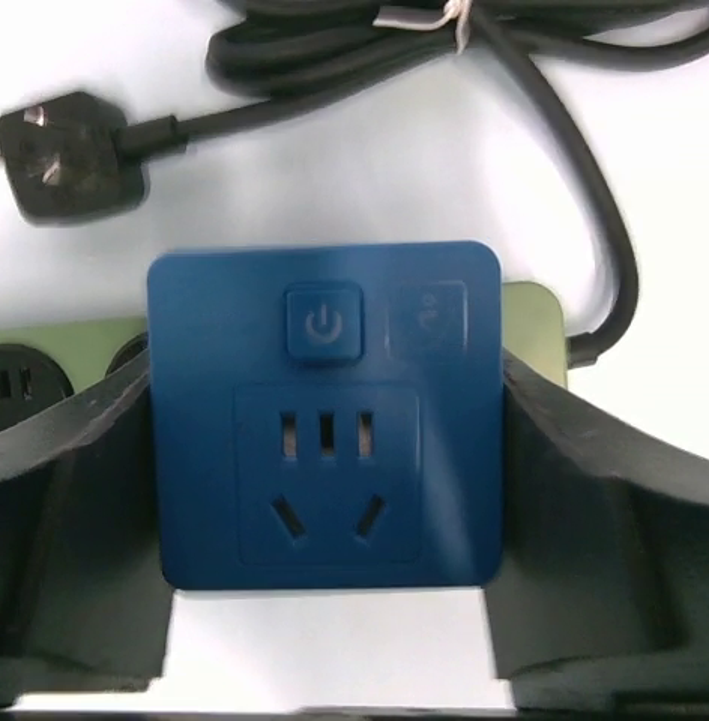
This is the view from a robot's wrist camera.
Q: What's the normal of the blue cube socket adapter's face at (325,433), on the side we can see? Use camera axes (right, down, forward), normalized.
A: [0.03, -0.01, -1.00]
